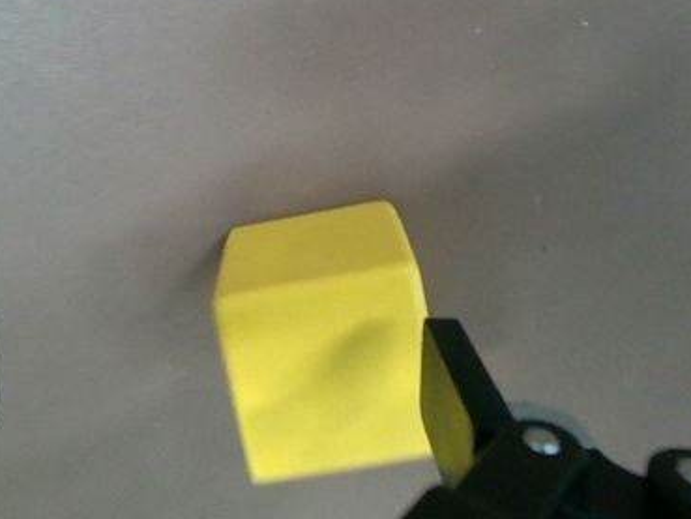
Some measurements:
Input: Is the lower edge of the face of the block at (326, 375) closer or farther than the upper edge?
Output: Farther.
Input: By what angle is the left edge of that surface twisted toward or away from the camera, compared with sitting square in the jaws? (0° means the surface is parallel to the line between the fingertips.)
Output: 4° away from the camera.
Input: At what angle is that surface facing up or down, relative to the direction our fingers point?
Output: 1° down.
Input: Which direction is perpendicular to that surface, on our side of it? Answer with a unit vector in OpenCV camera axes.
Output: [0.05, 0.37, -0.93]
